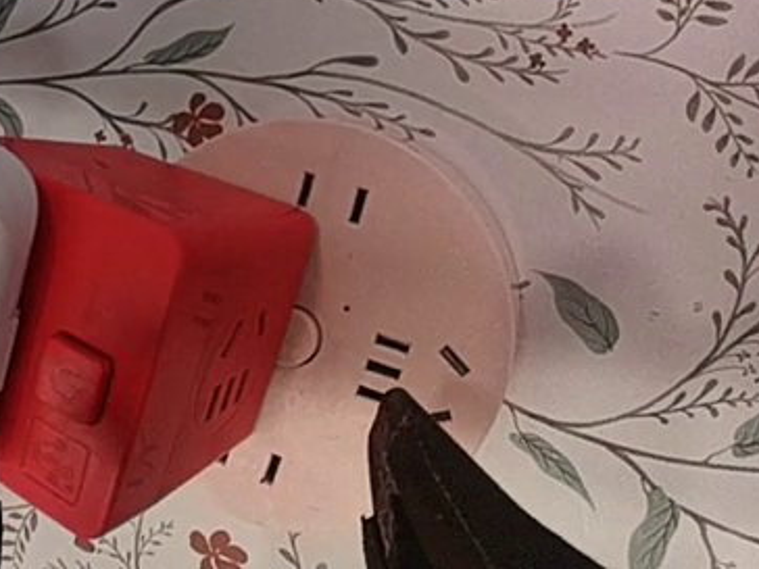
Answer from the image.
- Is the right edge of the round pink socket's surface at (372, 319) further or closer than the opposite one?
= Closer.
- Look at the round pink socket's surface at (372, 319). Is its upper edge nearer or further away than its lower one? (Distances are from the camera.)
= Nearer.
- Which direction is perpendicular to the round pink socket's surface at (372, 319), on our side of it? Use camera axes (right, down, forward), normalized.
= x=-0.21, y=0.15, z=-0.97
